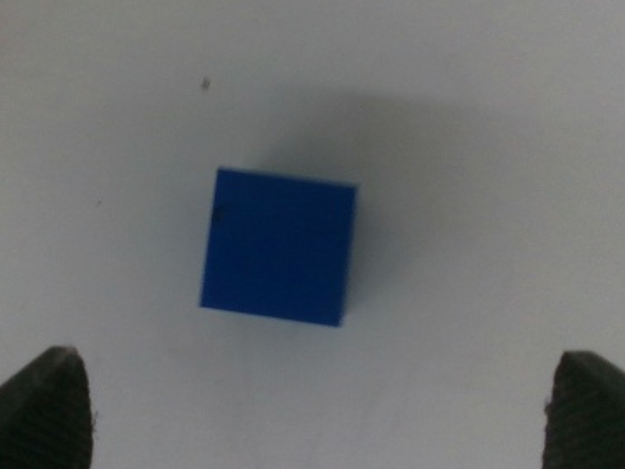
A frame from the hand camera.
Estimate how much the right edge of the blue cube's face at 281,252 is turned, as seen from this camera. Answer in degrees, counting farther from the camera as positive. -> -6
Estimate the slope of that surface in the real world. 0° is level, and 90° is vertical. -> 2 degrees
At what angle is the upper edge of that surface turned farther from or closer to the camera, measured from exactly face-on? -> 0 degrees
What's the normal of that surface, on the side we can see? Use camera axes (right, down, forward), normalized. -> (-0.07, -0.02, -1.00)
